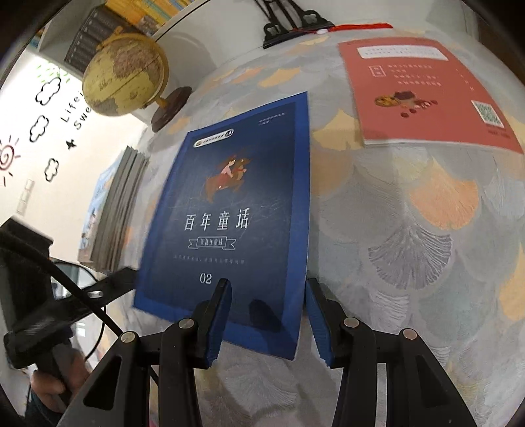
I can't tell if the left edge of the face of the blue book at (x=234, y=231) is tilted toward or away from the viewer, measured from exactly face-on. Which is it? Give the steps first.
Normal (right, down, forward): x=-0.44, y=-0.40, z=-0.80
Result: away from the viewer
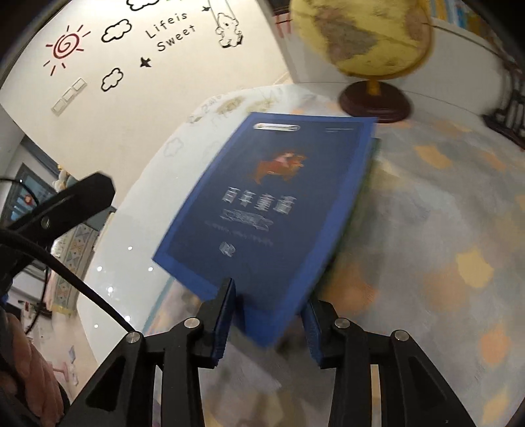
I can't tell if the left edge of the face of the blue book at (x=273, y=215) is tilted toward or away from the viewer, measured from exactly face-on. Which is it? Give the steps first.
Normal (right, down, forward): x=-0.37, y=-0.51, z=-0.78
Result: away from the viewer
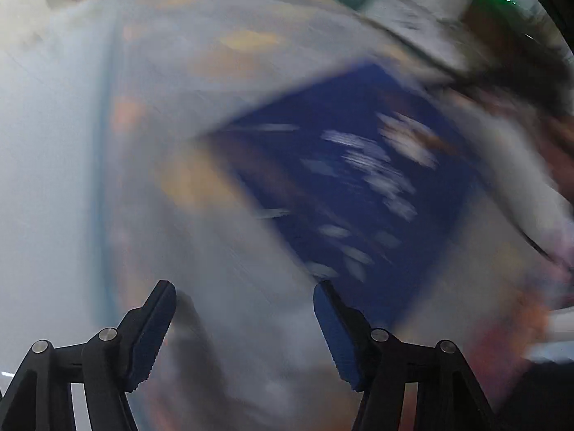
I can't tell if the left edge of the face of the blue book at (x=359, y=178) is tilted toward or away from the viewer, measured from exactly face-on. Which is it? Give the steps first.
Normal (right, down, forward): x=0.20, y=-0.29, z=-0.94
Result: toward the viewer
